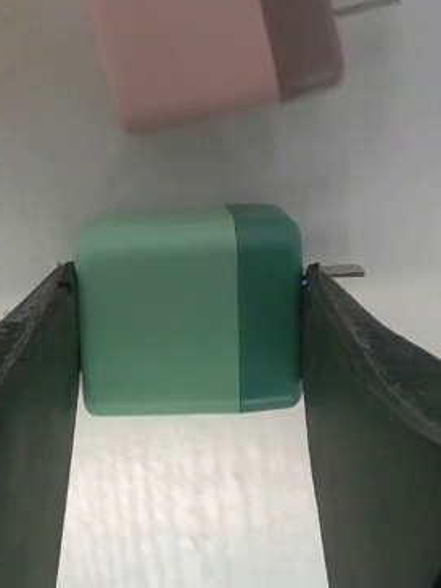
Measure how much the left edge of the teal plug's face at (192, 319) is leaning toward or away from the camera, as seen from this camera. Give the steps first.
Normal (right, down, forward): [0.10, 0.26, -0.96]
Result: 4 degrees toward the camera
